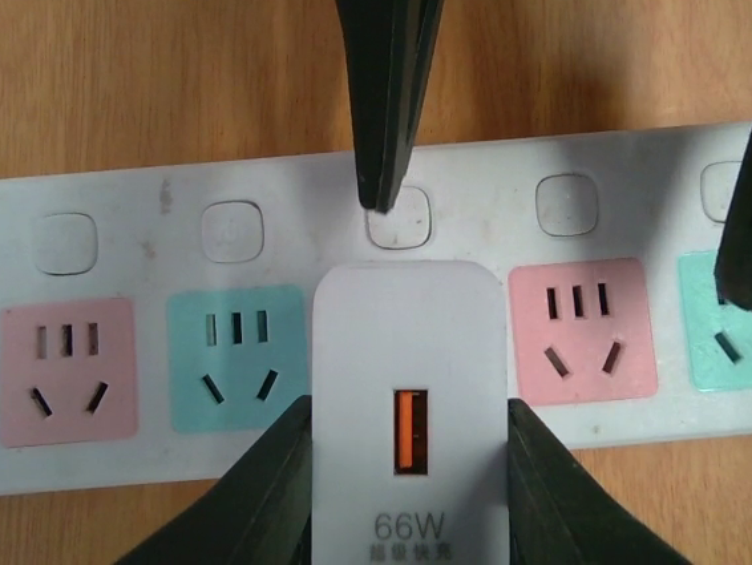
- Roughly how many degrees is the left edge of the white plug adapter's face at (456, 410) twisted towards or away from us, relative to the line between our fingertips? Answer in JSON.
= {"direction": "towards", "degrees": 2}
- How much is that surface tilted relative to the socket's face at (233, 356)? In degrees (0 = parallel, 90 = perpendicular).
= 1 deg
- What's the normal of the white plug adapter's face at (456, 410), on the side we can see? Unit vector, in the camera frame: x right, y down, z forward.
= x=-0.04, y=-0.01, z=-1.00
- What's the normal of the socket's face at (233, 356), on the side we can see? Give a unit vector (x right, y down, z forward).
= x=-0.06, y=0.00, z=-1.00
